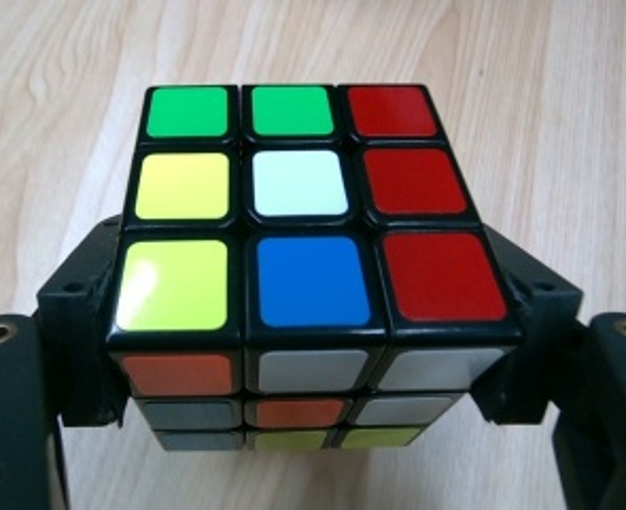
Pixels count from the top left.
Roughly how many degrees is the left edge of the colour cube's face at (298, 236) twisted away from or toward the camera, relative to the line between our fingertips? 0°
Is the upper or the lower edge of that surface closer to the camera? Lower
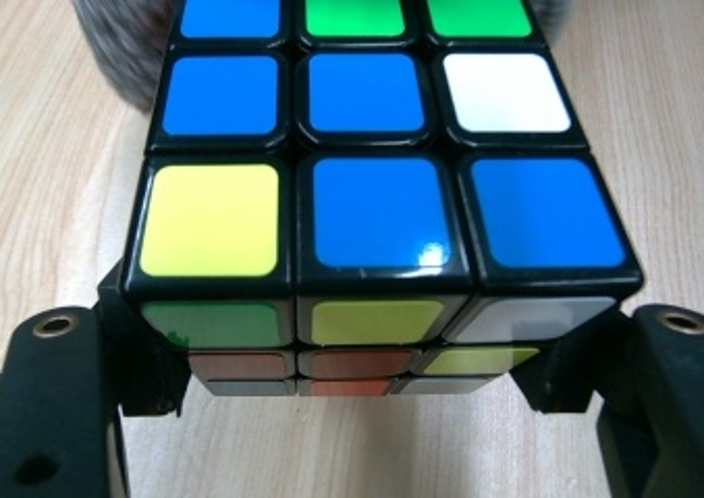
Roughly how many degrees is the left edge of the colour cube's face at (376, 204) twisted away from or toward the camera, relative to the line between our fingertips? 0°
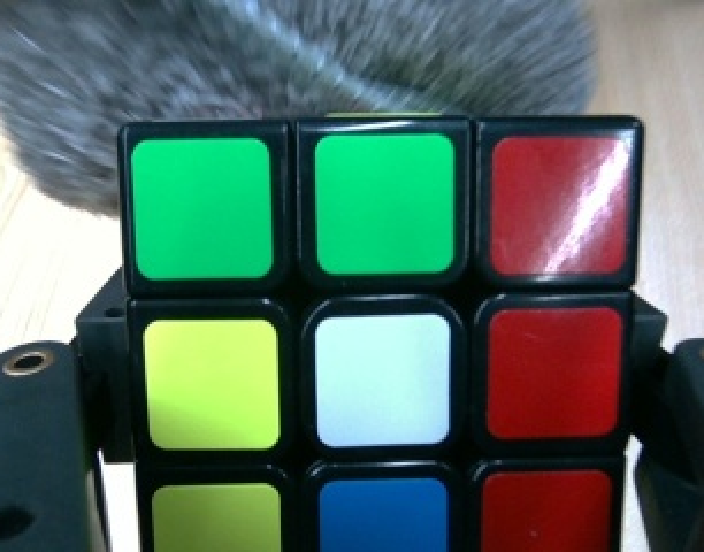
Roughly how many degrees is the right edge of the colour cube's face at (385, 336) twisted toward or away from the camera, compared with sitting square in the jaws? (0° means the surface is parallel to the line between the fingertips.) Toward by 2°
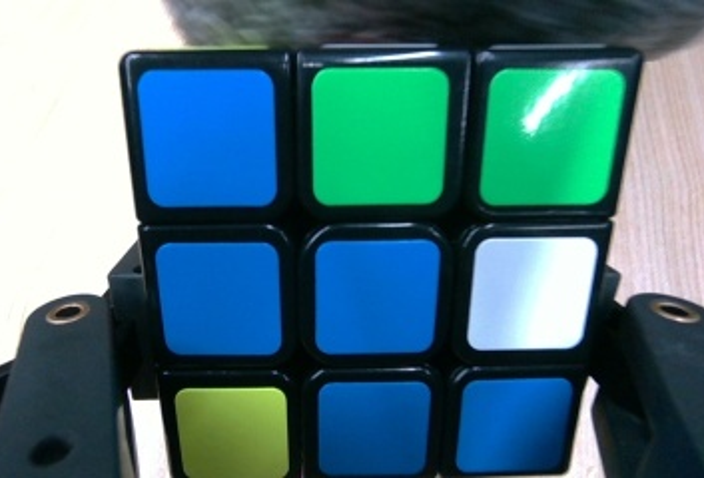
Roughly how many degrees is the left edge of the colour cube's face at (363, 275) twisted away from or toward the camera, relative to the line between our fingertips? Away by 1°
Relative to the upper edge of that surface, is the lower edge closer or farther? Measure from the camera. Farther
